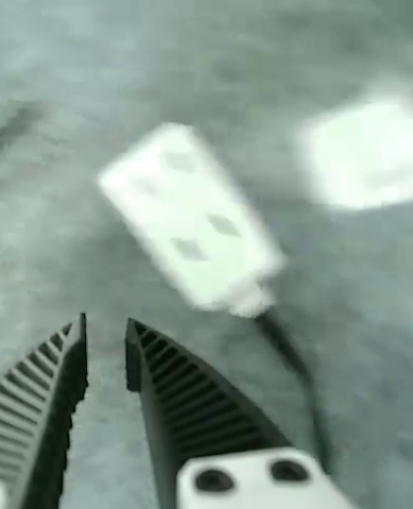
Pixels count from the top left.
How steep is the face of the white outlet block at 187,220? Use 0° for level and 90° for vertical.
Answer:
7°
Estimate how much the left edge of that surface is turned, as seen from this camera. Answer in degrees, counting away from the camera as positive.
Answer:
5
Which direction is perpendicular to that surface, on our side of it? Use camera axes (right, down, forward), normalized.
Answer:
x=-0.05, y=0.01, z=-1.00
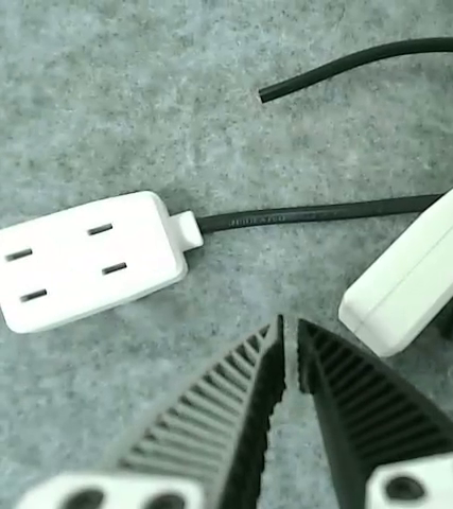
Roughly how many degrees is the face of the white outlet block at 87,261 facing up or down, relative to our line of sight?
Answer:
7° up
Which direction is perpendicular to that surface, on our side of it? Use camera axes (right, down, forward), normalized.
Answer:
x=-0.05, y=-0.12, z=-0.99
